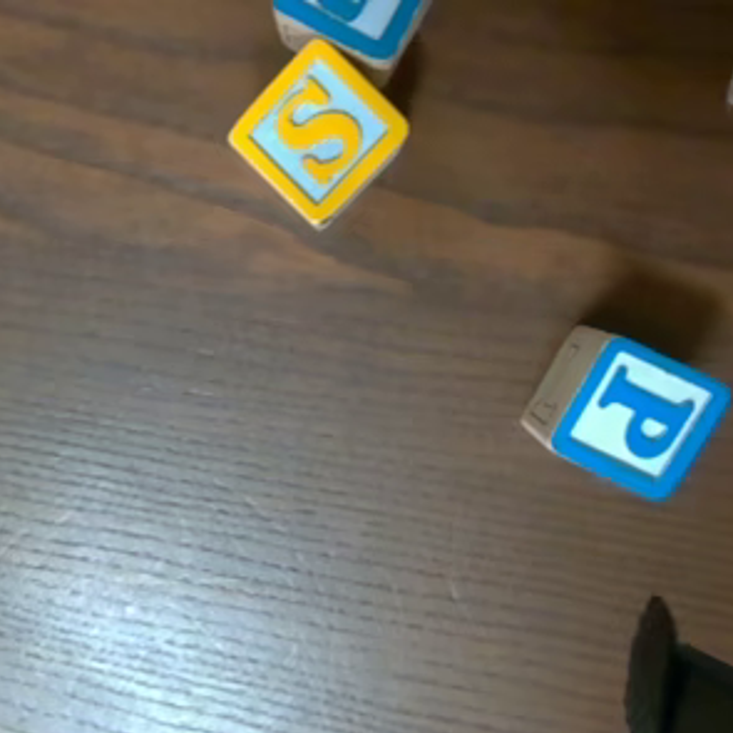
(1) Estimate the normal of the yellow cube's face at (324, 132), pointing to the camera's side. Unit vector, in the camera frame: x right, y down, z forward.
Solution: x=0.03, y=0.17, z=-0.99
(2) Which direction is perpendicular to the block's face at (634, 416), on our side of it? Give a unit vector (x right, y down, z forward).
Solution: x=0.02, y=0.12, z=-0.99
